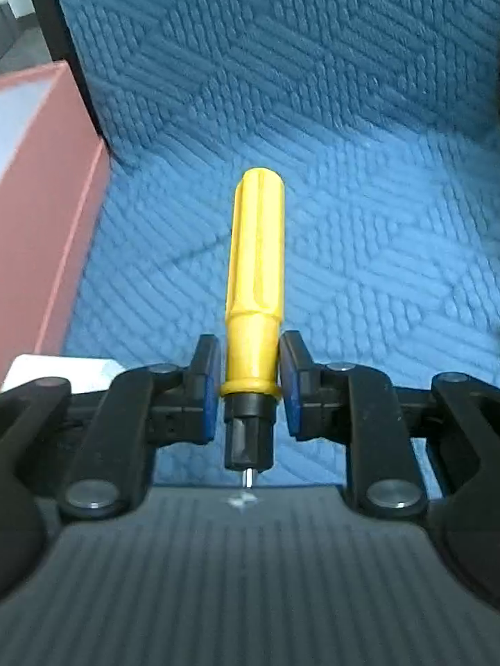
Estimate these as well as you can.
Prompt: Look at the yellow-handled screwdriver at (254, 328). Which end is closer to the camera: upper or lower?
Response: the lower end

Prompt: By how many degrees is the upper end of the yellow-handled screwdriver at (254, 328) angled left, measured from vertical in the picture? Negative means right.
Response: -3

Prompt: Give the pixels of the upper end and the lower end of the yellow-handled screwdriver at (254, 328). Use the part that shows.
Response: (261, 168) and (246, 486)

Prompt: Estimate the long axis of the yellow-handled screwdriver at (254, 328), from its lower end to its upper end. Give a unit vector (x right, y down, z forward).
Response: [0.04, -0.87, 0.49]

